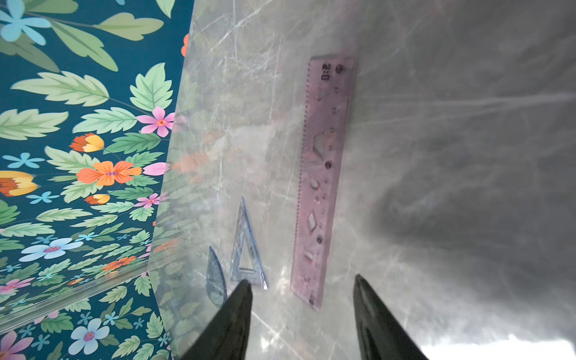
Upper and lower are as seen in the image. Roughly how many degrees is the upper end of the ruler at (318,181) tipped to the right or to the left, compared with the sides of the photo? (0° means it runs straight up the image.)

to the right by 6°

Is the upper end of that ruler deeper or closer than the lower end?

closer

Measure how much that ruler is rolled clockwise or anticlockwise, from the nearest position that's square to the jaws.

clockwise by 4°

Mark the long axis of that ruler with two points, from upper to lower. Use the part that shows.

(332,56) and (305,307)

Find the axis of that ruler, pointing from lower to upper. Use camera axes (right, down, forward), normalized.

[0.06, -0.95, -0.32]

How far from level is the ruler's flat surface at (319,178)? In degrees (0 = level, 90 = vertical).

0°

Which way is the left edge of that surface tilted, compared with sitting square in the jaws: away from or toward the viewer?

away from the viewer

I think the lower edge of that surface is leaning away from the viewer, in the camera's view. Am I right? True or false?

true

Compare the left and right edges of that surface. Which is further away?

the left edge

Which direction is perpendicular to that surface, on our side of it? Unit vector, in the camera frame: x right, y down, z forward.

[-0.71, 0.18, -0.68]

